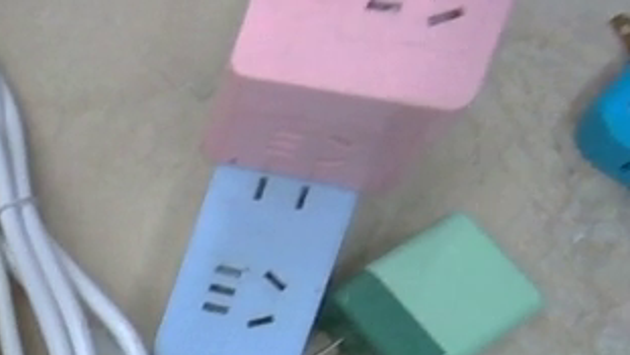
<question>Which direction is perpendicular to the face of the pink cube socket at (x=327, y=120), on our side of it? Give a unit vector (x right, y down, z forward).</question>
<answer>(-0.23, 0.89, -0.40)</answer>
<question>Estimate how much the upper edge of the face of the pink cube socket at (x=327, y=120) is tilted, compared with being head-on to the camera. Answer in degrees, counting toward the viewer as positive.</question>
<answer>63</answer>
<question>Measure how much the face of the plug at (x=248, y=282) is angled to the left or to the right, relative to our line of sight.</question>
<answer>10° right</answer>
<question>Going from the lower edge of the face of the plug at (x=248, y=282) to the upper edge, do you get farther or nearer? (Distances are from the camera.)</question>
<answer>farther</answer>
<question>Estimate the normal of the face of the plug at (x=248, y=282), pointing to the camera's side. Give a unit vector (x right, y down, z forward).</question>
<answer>(0.21, -0.35, -0.91)</answer>
